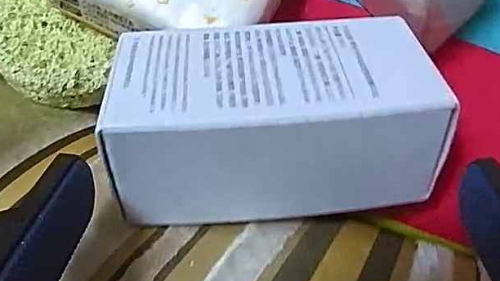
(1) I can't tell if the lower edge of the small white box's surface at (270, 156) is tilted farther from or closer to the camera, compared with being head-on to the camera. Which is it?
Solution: Farther from the camera.
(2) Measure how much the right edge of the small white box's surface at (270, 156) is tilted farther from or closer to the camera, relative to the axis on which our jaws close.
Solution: 6° farther from the camera.
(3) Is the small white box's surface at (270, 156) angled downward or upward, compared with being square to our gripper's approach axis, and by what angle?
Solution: 13° downward.
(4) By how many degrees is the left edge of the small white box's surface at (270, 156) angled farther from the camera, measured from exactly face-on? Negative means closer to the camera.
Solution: -7
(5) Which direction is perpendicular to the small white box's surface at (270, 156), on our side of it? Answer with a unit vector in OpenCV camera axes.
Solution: x=0.06, y=0.66, z=-0.75
